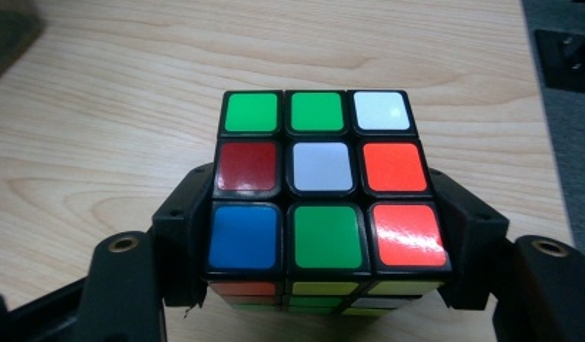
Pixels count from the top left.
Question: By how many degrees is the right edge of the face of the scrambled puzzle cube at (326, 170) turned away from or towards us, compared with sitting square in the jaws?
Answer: towards us by 2 degrees

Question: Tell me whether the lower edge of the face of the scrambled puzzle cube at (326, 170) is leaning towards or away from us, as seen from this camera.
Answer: towards us

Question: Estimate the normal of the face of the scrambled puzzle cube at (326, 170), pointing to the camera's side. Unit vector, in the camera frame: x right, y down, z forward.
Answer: [0.00, -0.48, -0.88]

